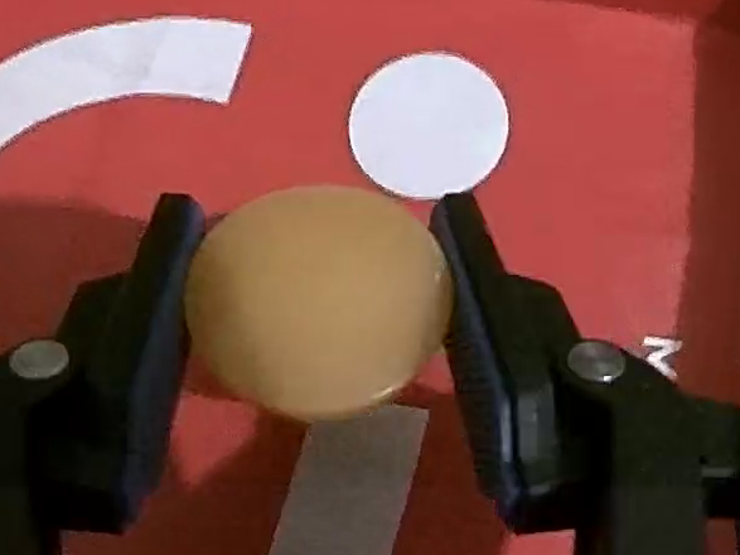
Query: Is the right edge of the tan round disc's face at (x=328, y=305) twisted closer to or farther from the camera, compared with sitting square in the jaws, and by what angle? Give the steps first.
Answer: Normal (right, down, forward): x=0.01, y=-0.40, z=-0.92
Line between the fingertips: x=1.00, y=-0.01, z=0.07
Result: 3 degrees closer to the camera
